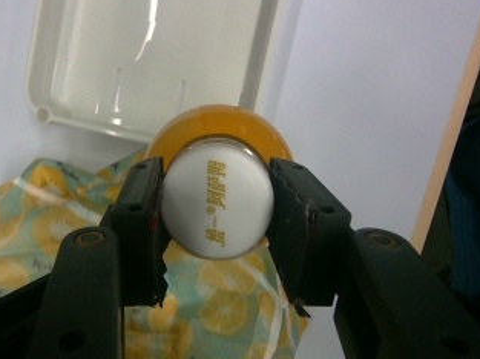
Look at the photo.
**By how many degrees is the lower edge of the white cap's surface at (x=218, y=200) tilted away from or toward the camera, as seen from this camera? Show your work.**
Normal (right, down, forward): x=0.06, y=0.17, z=-0.98
Result: away by 13°

